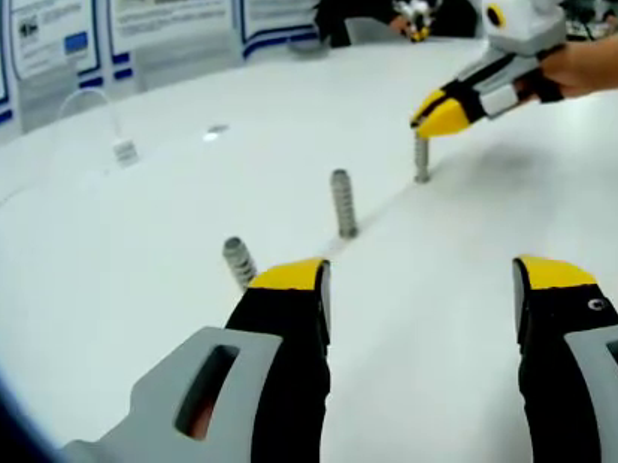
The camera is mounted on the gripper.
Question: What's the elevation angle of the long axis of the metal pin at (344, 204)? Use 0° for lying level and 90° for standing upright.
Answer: 89 degrees

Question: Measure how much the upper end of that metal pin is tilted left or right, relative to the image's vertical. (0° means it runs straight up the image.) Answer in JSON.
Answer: {"direction": "left", "degrees": 9}

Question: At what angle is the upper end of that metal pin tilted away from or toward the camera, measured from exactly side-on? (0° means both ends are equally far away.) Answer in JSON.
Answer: {"direction": "toward", "degrees": 35}

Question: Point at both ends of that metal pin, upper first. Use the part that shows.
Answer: (338, 169) and (350, 238)

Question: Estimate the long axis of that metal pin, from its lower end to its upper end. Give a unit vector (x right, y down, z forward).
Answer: x=-0.18, y=-0.76, z=-0.62

